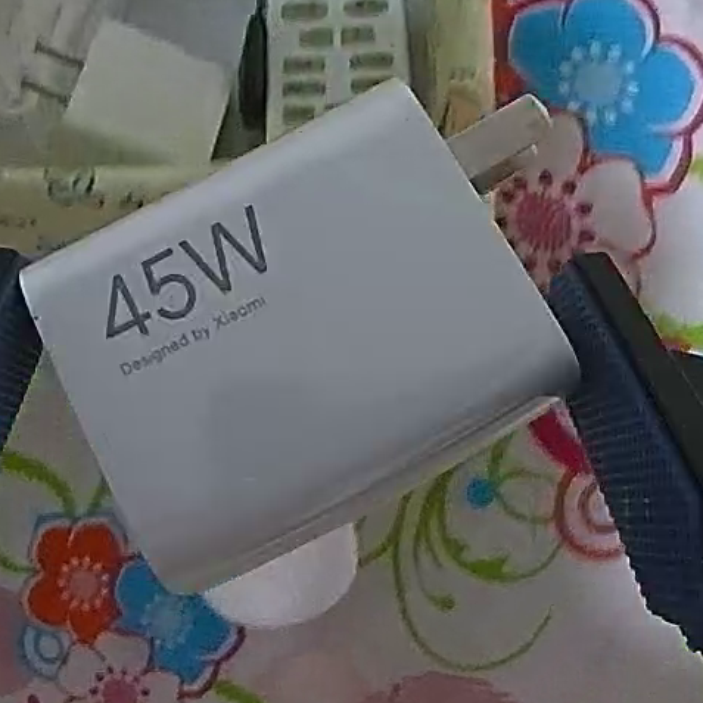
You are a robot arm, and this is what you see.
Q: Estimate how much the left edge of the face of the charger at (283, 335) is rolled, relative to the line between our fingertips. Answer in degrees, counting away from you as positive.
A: 5
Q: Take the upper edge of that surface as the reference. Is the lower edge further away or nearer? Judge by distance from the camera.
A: Nearer
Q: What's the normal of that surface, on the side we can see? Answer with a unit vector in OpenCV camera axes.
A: [-0.03, -0.13, -0.99]
